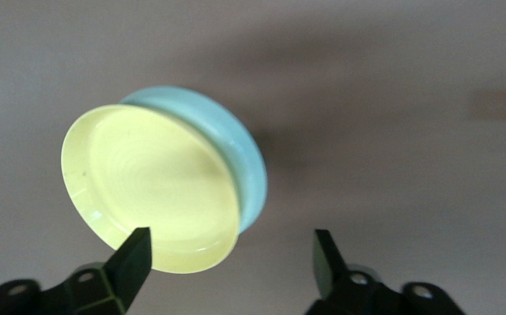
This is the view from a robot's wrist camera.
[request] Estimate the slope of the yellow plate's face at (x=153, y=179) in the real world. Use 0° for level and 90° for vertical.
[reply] 1 degree.
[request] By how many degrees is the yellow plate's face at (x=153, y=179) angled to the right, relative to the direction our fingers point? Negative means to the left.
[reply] -15
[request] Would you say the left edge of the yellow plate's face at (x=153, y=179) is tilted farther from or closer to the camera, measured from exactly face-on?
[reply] Farther.
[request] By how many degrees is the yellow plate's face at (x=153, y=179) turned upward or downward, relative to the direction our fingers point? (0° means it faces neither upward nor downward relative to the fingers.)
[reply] Down by 16 degrees.
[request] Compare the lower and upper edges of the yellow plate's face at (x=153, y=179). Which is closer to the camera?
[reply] Upper.
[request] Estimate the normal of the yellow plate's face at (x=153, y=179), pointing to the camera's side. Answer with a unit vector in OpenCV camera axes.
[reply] x=-0.25, y=0.46, z=-0.85
